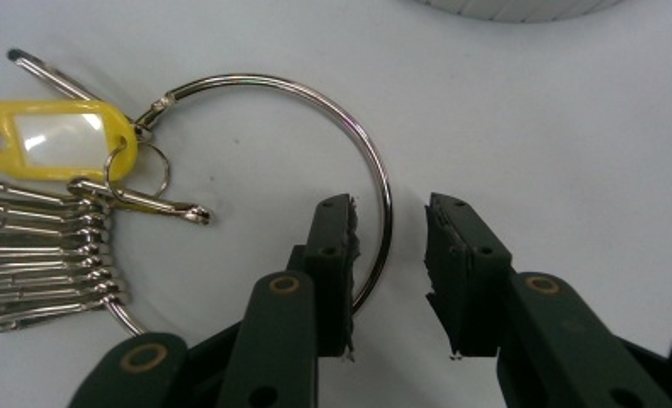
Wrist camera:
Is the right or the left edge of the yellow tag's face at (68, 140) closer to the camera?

the right edge

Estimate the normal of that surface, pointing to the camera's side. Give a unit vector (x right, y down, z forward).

x=-0.17, y=0.20, z=-0.96

